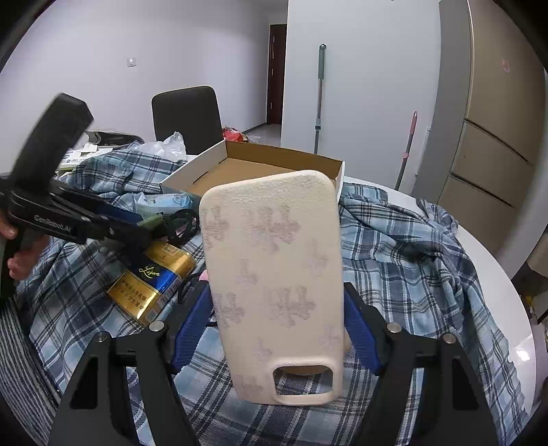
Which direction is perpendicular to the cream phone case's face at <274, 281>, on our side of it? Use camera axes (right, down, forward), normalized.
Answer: (-0.17, -0.04, -0.99)
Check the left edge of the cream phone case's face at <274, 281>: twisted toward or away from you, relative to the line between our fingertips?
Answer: Away.
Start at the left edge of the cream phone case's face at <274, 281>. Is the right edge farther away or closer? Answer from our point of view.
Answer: Closer.
